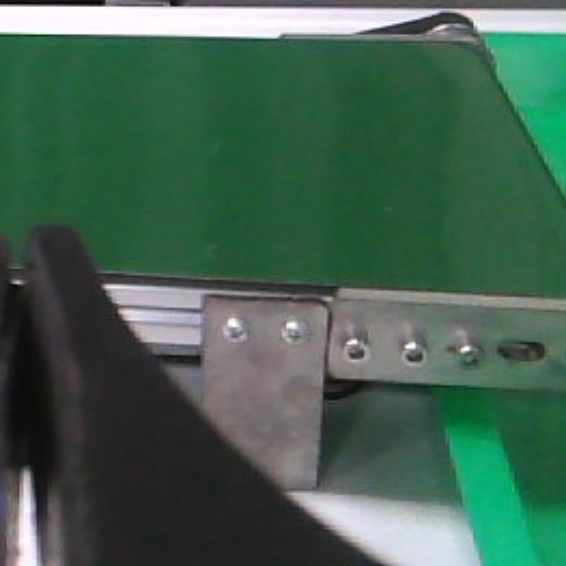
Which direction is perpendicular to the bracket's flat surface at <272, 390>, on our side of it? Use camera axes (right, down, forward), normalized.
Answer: [0.09, 0.63, -0.77]
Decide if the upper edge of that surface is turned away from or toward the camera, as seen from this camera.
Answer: toward the camera
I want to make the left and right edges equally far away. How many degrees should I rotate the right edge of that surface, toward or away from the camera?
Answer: turn it toward the camera by 6 degrees
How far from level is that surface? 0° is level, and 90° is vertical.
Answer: 88 degrees
